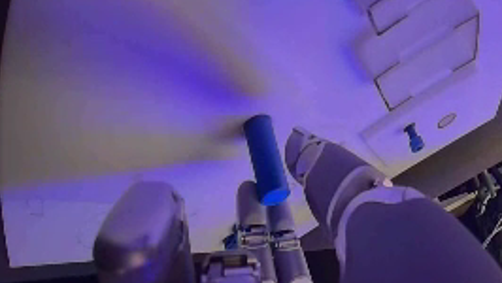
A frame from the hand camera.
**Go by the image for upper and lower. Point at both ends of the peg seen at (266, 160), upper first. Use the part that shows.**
(258, 114) and (275, 206)

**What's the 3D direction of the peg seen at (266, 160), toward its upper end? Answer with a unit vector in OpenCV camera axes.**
x=-0.17, y=-0.80, z=0.58

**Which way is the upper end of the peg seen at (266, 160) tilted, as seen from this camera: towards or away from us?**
away

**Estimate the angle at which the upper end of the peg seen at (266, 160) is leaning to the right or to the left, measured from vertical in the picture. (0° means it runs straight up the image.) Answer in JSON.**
{"direction": "left", "degrees": 11}

